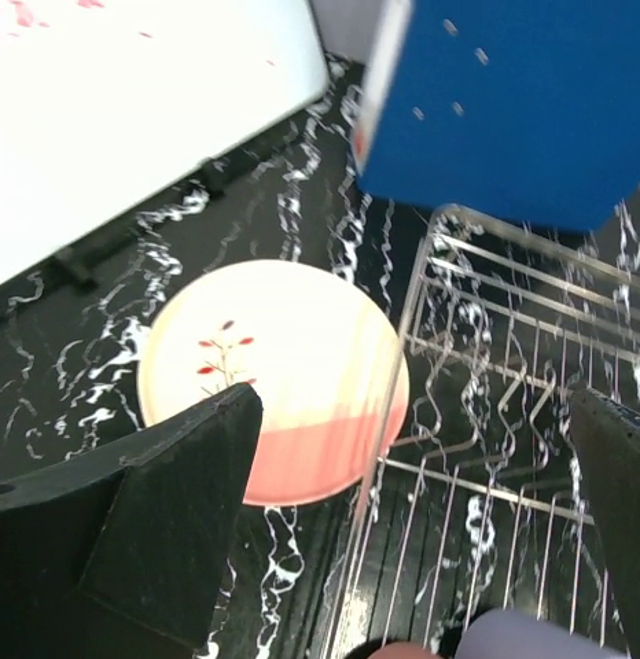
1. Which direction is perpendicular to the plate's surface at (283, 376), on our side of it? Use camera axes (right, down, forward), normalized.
x=0.15, y=-0.43, z=-0.89
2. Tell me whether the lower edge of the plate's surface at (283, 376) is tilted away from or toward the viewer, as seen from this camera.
toward the viewer
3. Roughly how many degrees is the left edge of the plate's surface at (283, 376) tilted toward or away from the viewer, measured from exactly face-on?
toward the viewer by 5°
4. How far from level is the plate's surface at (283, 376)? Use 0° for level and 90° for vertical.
1°
